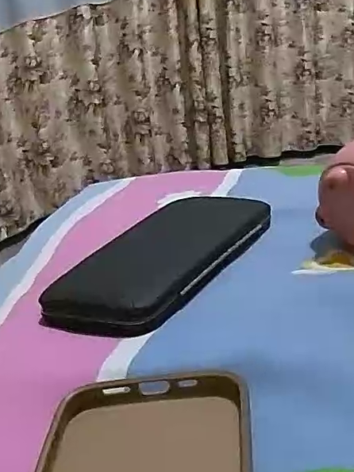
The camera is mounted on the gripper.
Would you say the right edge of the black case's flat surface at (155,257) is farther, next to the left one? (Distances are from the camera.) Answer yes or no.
No.
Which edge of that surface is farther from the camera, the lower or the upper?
The upper edge.
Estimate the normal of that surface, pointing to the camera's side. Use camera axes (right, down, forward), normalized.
(-0.15, -0.92, -0.37)
